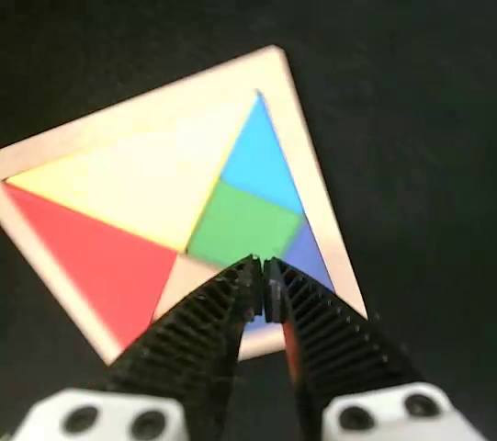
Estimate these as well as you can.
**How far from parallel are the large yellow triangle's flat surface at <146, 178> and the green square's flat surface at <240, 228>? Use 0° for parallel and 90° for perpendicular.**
2°

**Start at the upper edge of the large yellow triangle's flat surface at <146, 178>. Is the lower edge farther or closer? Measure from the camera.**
Farther

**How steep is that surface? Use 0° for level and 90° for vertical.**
1°

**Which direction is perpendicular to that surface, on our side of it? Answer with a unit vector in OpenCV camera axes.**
[-0.03, 0.46, -0.89]

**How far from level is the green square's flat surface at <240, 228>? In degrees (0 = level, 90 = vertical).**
1°

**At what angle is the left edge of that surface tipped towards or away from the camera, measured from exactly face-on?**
5° away

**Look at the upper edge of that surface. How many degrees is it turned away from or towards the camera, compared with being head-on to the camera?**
27° towards

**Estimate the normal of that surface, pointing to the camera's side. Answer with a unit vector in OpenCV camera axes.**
[-0.06, 0.44, -0.90]

